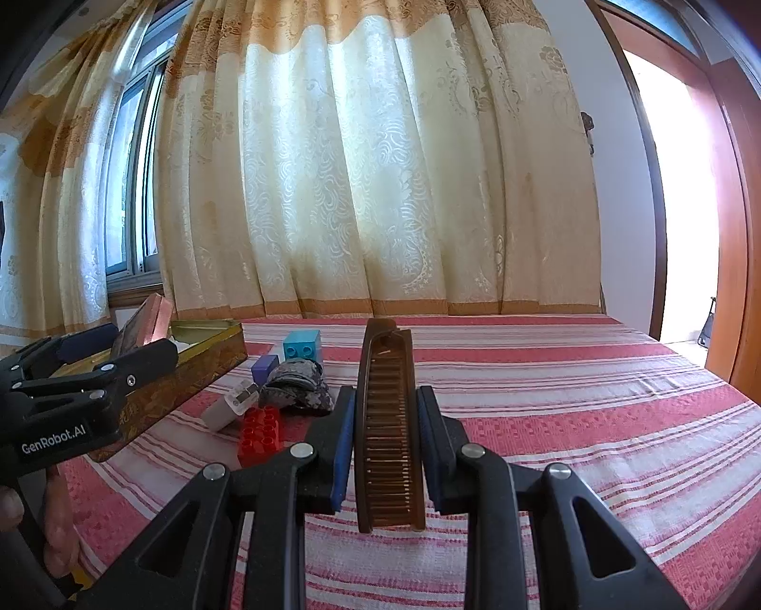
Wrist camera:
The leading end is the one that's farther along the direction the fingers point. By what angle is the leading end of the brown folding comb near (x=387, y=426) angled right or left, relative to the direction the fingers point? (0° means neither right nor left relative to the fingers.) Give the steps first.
Ends: upper (x=385, y=318); lower (x=390, y=532)
Axis, lower to upper (right, down, forward): x=0.00, y=-0.65, z=0.76
Fingers: x=0.01, y=-0.21, z=0.98
Result: Left by 1°
